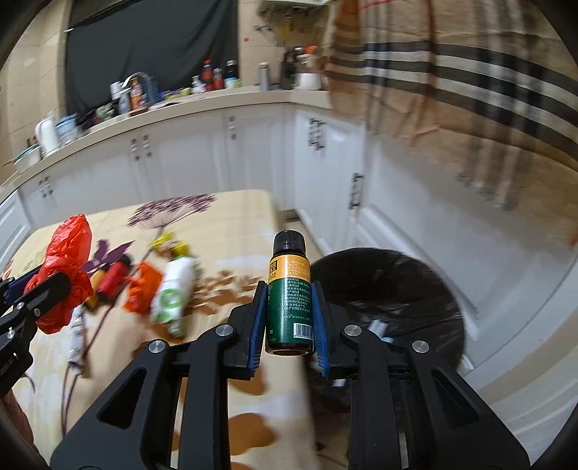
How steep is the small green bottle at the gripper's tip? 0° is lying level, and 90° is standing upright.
10°
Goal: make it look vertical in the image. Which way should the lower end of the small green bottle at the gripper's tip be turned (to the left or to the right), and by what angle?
turn it right by 1°
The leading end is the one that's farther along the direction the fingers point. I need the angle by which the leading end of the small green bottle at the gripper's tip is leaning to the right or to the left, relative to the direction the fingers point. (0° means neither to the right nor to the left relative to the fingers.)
right by 1°
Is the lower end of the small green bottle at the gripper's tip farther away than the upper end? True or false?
false
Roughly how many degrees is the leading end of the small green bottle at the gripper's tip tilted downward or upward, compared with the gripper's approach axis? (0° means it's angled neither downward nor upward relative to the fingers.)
up by 32°
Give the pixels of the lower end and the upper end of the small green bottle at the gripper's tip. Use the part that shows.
x=288, y=355 and x=291, y=230
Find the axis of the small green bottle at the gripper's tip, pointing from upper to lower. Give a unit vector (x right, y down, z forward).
(-0.02, 0.73, -0.68)
